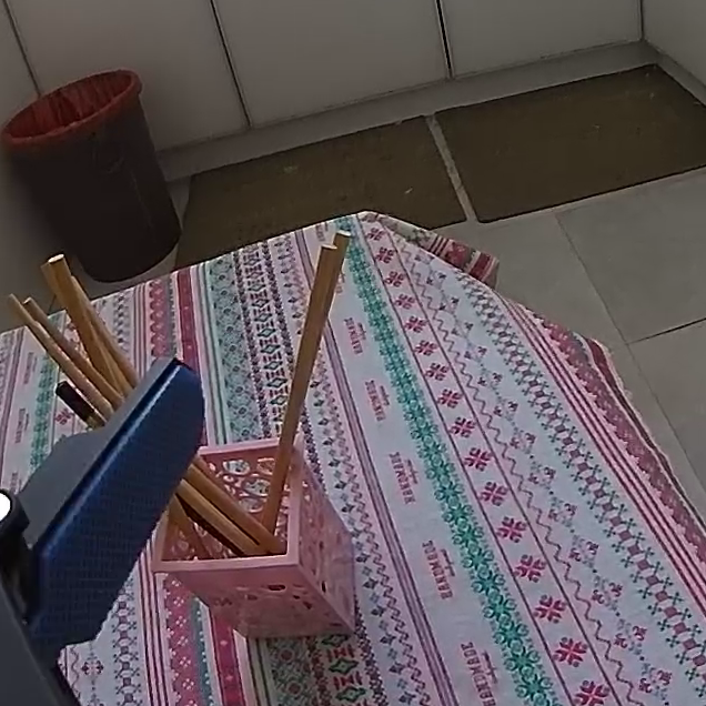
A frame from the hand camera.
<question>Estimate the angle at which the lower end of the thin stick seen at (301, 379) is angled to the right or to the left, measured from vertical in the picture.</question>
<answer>13° left</answer>
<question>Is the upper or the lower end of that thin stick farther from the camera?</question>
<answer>lower</answer>
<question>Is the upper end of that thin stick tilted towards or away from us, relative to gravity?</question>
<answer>away</answer>
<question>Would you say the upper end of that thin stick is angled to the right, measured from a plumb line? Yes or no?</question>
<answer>yes</answer>
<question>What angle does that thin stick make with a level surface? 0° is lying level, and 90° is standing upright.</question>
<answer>52°</answer>
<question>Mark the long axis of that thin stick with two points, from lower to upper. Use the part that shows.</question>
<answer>(268, 528) and (339, 230)</answer>
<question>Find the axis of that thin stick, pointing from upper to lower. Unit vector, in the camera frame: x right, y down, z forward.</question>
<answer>(-0.25, 0.90, 0.36)</answer>
